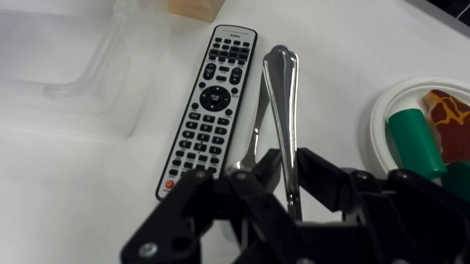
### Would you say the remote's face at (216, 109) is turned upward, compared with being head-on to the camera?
yes

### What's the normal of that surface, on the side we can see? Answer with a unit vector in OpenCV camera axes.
(0.00, -0.44, -0.90)

